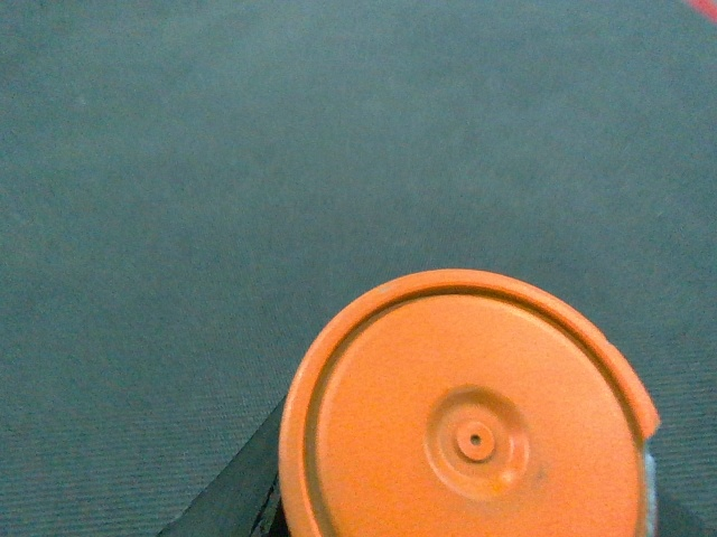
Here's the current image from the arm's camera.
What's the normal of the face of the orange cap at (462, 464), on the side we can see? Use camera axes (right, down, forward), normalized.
(-0.03, -0.26, -0.96)
